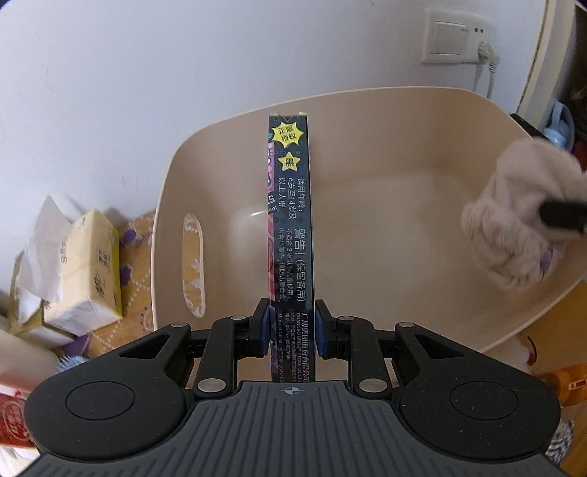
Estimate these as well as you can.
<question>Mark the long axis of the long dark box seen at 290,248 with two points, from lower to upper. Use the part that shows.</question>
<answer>293,382 and 287,114</answer>
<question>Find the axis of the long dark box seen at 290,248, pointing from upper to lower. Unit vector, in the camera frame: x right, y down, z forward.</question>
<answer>x=0.02, y=0.99, z=-0.13</answer>
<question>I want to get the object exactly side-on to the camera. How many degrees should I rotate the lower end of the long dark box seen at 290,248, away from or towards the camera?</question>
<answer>turn it away from the camera by 7°</answer>
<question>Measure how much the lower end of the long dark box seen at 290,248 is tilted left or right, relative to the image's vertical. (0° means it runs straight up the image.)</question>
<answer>right by 1°</answer>
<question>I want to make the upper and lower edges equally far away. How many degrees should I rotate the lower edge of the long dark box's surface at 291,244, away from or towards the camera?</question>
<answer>turn it away from the camera by 6°</answer>
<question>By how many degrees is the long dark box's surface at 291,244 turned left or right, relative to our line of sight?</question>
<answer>right by 1°</answer>
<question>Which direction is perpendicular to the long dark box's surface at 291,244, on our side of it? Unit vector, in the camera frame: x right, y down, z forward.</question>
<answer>x=0.03, y=-0.13, z=-0.99</answer>
